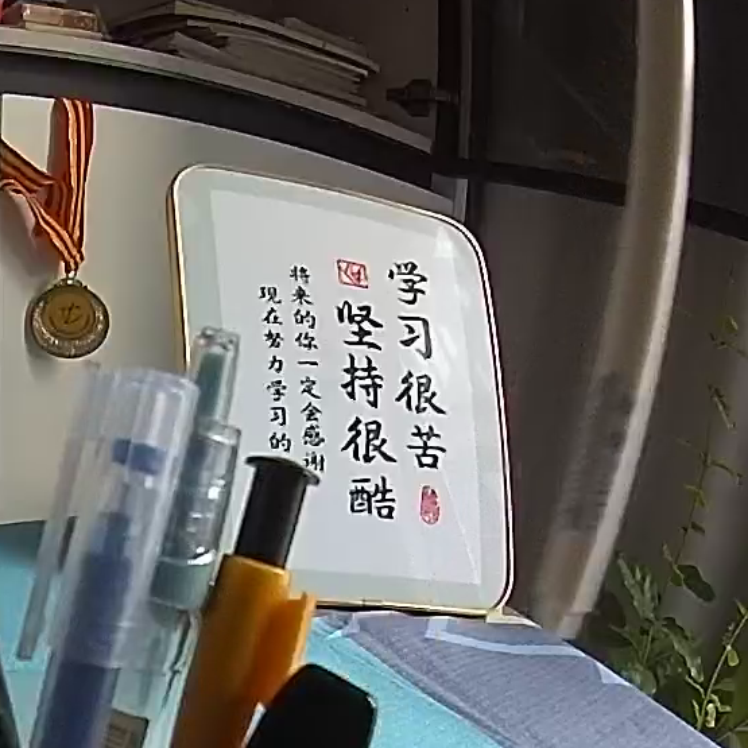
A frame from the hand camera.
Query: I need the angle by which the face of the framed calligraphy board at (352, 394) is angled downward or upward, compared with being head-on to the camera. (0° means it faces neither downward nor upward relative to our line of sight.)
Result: Upward by 18°.
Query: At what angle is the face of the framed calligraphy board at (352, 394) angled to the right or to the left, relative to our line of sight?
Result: To the right by 30°.
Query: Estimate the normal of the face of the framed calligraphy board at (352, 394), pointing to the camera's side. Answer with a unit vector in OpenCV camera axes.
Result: (0.50, -0.28, -0.82)
